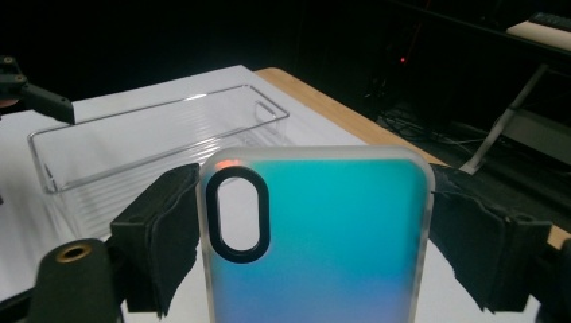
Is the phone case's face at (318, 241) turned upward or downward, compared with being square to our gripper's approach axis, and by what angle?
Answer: up by 3°
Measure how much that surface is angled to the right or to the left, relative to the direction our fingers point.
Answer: left by 1°
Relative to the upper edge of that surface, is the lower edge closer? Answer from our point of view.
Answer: no
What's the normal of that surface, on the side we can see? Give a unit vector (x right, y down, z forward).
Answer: x=-0.02, y=0.26, z=-0.97
